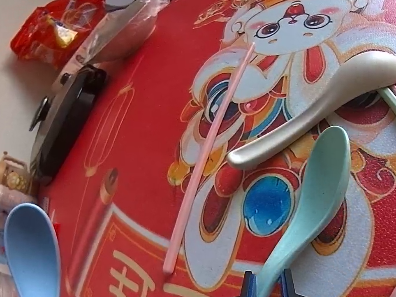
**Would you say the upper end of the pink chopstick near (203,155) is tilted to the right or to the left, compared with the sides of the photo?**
right

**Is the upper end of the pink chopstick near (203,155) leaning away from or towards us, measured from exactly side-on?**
away

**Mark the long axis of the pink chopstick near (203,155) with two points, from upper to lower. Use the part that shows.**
(253,43) and (166,274)

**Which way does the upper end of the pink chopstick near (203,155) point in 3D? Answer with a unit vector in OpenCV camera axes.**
[0.33, -0.88, 0.34]

